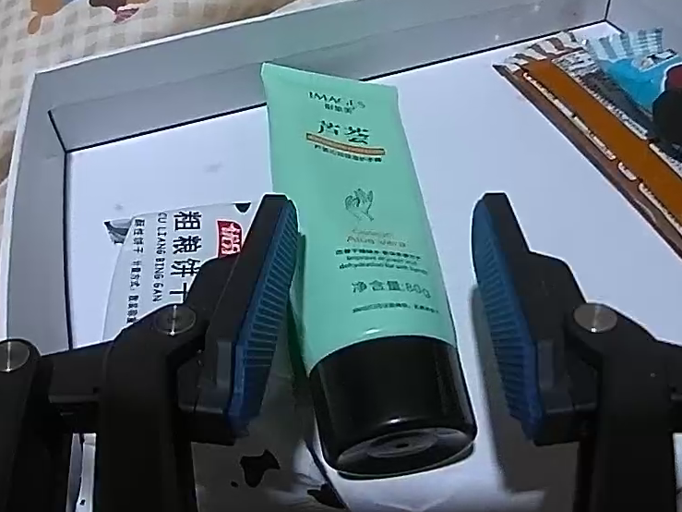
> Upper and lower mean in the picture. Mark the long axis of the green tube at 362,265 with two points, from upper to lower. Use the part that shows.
325,53 and 403,473
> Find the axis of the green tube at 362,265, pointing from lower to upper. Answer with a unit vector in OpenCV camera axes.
x=-0.10, y=-0.72, z=0.69
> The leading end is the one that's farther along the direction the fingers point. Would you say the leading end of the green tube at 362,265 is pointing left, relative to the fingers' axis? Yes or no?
yes
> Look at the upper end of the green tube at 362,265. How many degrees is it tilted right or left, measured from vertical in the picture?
left by 10 degrees
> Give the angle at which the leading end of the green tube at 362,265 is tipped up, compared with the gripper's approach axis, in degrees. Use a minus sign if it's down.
12
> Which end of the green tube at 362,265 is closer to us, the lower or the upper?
lower
